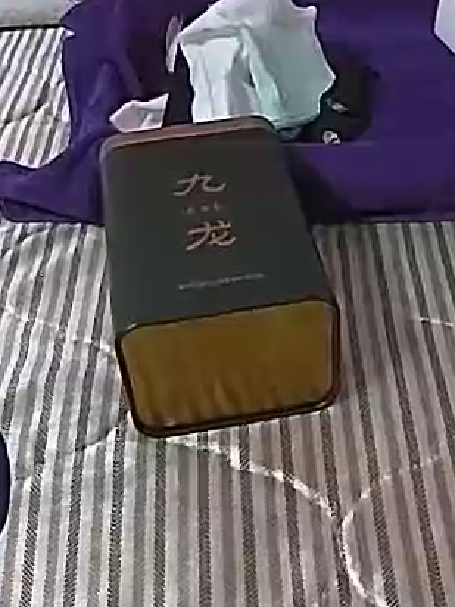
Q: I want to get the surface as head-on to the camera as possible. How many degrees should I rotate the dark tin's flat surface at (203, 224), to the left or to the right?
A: turn it 7° right
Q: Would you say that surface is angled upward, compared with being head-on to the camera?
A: yes
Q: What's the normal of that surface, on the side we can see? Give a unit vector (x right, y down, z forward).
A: (-0.07, -0.70, -0.71)
